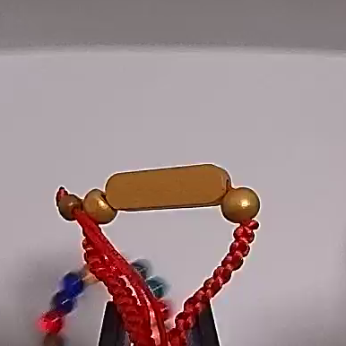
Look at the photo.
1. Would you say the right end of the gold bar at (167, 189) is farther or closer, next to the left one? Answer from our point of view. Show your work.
Ends: right (230, 182); left (104, 195)
Axis, left to right (right, down, forward): x=0.92, y=-0.10, z=-0.39
Result: Closer
